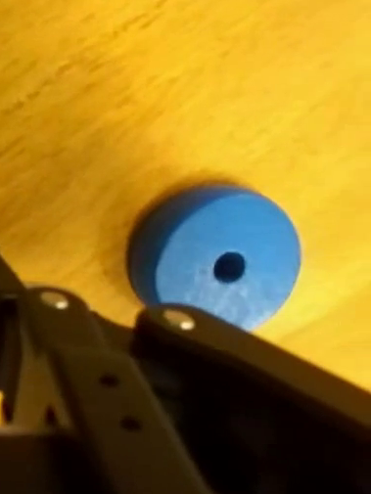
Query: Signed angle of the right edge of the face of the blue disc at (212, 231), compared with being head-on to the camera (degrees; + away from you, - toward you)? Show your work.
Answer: Normal (right, down, forward): [0.55, 0.27, -0.79]
Result: 36
